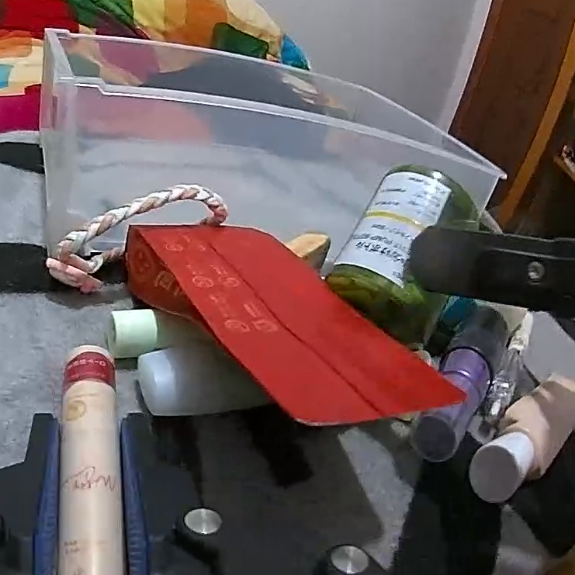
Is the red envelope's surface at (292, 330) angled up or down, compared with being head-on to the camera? Up
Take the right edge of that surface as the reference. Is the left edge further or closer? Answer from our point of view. Closer
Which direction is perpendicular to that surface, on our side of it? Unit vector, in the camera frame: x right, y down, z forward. [0.22, -0.89, -0.40]
